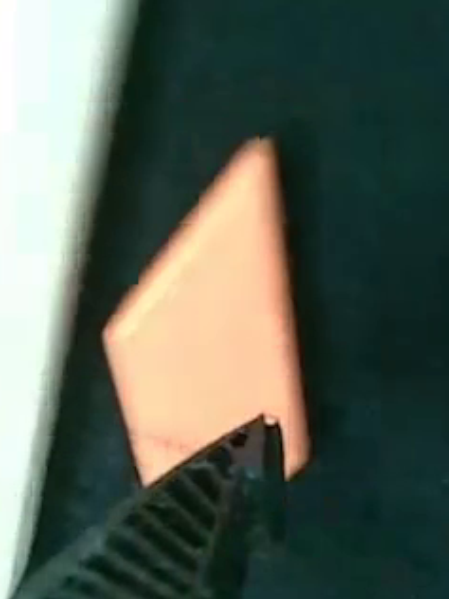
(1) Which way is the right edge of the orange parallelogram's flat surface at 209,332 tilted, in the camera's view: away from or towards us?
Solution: Towards.
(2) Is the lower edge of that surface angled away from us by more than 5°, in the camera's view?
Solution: Yes.
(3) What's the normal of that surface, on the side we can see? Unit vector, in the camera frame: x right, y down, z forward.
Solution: (-0.17, 0.44, -0.88)
